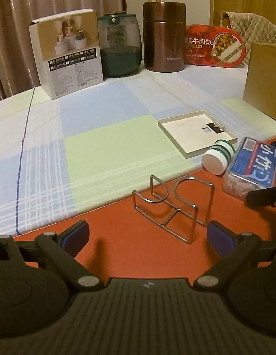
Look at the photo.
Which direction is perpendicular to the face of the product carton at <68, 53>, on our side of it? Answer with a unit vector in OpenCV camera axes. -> [0.57, 0.57, -0.59]
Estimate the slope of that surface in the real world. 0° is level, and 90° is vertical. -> 89 degrees
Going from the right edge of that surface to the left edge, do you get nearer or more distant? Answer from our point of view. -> nearer
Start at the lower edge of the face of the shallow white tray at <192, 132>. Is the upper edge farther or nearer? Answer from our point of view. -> farther
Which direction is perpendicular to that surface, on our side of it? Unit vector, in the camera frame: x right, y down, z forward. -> [-0.07, -0.67, -0.74]
